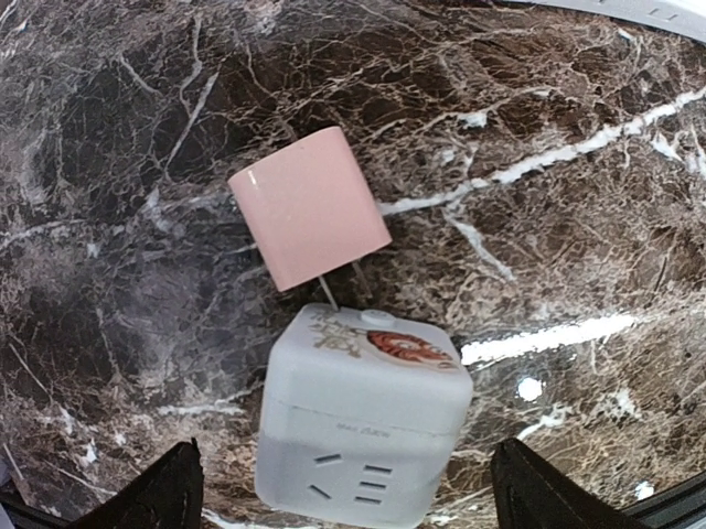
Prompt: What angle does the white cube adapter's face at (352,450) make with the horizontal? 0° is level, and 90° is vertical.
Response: 2°

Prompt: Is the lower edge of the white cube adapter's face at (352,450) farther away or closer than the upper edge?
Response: farther away

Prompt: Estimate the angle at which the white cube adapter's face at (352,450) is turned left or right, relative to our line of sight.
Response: 4° left

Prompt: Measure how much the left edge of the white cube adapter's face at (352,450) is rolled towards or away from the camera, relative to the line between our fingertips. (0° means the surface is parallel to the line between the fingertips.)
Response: 4° away from the camera

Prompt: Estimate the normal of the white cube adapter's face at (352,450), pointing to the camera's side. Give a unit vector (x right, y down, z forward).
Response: x=-0.05, y=0.10, z=-0.99

